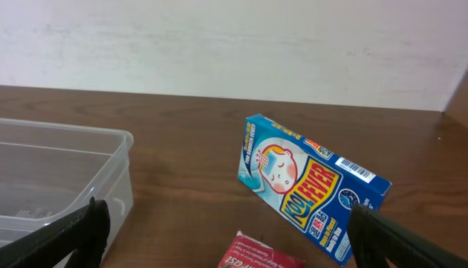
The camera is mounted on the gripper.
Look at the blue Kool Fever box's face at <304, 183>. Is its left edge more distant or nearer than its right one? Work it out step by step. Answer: Normal (right, down, forward): (-0.73, 0.19, -0.66)
Result: more distant
